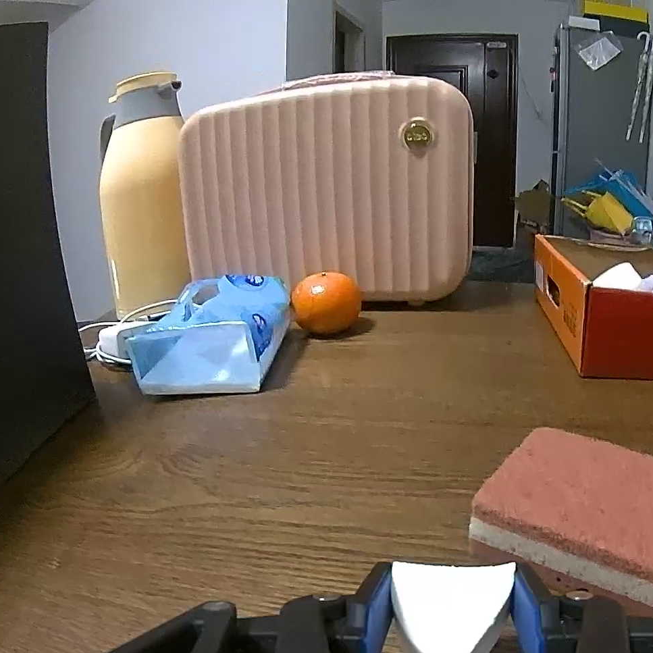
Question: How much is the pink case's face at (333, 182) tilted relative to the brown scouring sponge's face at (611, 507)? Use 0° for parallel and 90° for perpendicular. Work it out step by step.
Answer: Normal (right, down, forward): x=-0.26, y=0.33, z=-0.91
Other normal: x=-0.12, y=-0.94, z=-0.32
Result: 89°.

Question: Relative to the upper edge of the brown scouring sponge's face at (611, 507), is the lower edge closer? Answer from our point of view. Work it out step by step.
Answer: Normal (right, down, forward): x=-0.12, y=-0.94, z=-0.32
Result: Yes.

